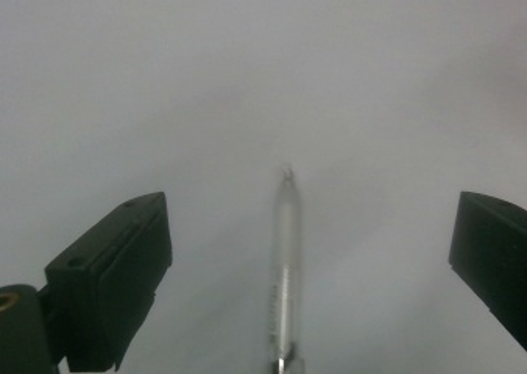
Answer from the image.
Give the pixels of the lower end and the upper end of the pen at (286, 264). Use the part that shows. (284, 373) and (288, 167)
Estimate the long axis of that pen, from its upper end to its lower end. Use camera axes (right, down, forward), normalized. [-0.05, 0.88, -0.47]
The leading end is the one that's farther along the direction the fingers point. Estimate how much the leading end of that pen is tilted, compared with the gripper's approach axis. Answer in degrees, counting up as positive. 45
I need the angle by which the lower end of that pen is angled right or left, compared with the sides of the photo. Left by 1°.
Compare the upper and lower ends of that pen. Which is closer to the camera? Lower.
